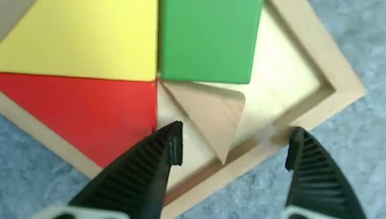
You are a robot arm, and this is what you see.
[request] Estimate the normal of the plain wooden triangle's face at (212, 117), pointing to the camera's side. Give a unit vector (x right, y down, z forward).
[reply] x=-0.02, y=0.50, z=-0.86
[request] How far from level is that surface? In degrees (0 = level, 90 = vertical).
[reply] 1°.
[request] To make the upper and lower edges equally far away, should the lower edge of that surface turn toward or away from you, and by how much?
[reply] Turn it toward me by 32°.
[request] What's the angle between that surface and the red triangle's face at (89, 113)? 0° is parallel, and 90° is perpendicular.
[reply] 0°.
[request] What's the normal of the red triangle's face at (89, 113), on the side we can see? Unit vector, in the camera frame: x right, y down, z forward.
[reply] x=-0.03, y=0.50, z=-0.86
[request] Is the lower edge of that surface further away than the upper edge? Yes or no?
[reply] Yes.
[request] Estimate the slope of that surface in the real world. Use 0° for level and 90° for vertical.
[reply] 1°.
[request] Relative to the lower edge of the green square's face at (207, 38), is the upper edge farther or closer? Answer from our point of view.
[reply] Closer.
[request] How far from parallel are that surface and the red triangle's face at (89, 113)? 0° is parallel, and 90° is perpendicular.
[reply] 2°.
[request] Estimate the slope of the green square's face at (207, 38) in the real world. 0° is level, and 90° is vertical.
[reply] 1°.
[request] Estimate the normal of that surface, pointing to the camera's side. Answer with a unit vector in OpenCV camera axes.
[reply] x=-0.04, y=0.48, z=-0.88
